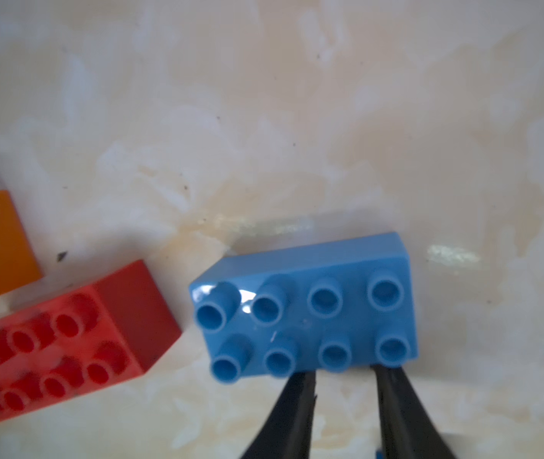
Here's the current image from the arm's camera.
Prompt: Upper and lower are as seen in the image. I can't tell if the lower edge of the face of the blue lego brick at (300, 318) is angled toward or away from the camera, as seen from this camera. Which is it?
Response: Away

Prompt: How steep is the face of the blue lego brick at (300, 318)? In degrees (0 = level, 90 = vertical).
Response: 3°

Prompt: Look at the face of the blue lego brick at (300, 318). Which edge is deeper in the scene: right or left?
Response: Left

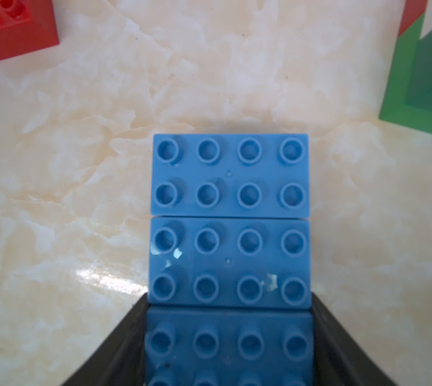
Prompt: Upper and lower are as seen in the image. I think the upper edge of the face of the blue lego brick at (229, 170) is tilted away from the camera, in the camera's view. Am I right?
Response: Yes

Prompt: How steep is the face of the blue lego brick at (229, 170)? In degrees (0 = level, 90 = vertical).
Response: 1°

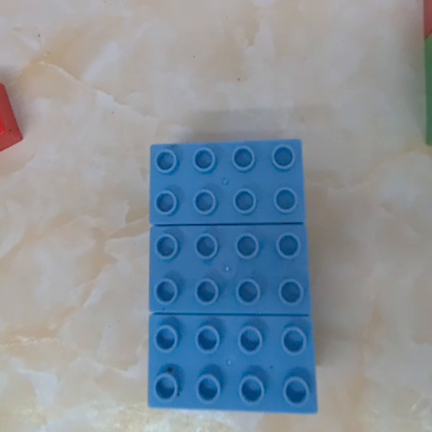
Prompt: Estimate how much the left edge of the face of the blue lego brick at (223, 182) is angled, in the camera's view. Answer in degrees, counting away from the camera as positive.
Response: 6

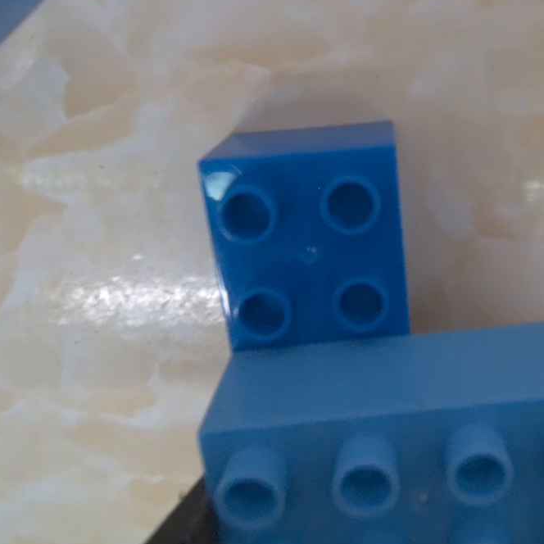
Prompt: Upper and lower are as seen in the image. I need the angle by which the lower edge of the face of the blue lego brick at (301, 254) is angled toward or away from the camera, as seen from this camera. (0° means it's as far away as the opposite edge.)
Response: 26° away

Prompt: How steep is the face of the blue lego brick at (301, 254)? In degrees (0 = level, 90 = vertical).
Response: 3°

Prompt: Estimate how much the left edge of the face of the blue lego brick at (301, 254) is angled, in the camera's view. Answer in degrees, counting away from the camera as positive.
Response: 7

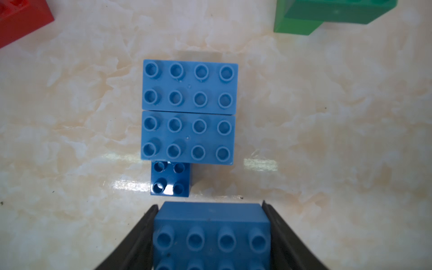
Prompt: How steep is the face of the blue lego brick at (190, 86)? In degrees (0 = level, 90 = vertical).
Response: 0°

